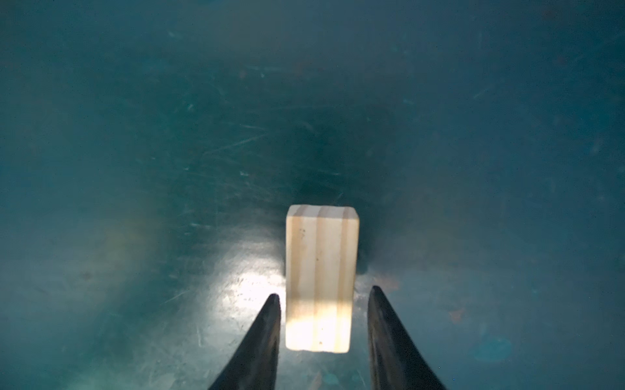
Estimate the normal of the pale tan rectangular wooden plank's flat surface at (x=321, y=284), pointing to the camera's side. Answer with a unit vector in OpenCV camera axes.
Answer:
(-0.04, 0.25, -0.97)
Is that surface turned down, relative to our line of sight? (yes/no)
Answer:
yes
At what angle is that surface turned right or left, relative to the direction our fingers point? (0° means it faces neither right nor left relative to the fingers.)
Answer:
left by 3 degrees
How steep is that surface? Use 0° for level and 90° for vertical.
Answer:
2 degrees
